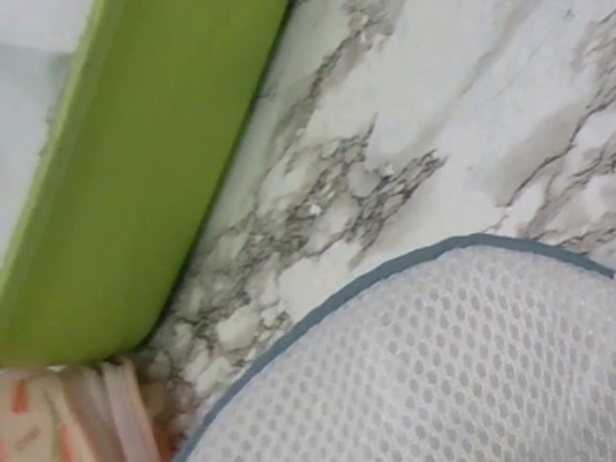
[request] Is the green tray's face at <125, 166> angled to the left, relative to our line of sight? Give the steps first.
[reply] Normal (right, down, forward): [0.61, 0.46, -0.64]
Result: no
